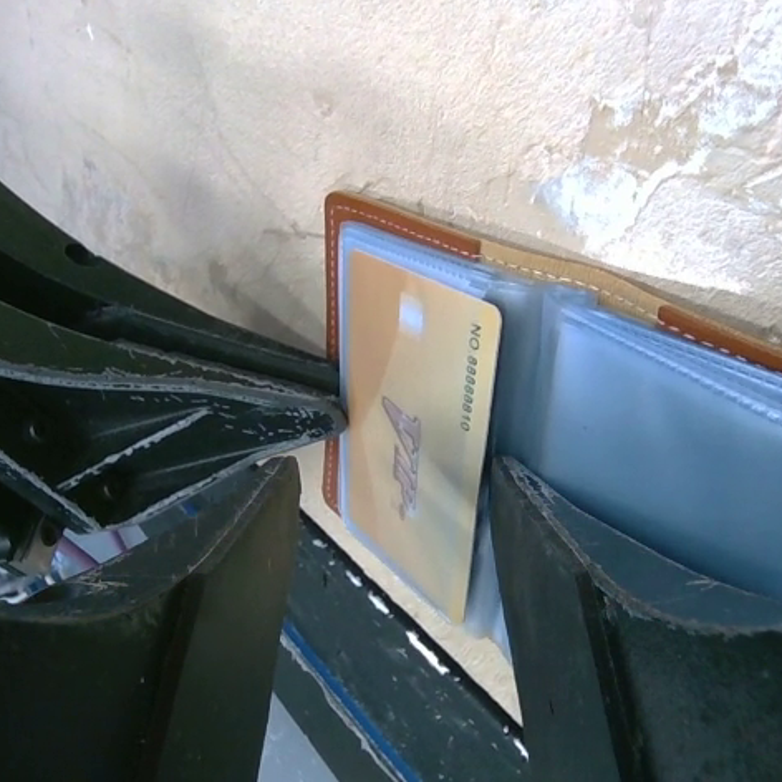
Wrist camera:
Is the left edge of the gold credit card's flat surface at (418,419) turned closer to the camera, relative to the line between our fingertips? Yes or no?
no
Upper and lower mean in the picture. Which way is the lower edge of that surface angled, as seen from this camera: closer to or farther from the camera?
farther
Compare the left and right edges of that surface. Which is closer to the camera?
right
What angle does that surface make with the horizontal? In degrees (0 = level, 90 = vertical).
3 deg
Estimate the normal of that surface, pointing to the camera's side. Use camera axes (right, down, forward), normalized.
[-0.78, 0.27, -0.56]
